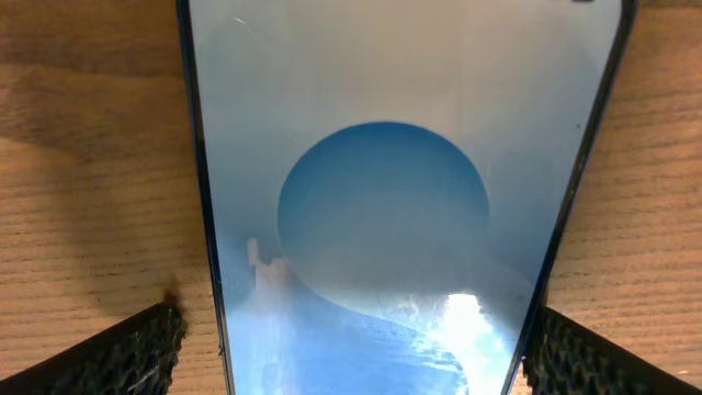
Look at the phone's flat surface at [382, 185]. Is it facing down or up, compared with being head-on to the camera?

Down

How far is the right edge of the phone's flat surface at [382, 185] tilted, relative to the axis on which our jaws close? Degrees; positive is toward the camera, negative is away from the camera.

0

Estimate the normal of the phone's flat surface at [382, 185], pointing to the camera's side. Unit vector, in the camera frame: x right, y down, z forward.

(-0.02, 0.41, -0.91)

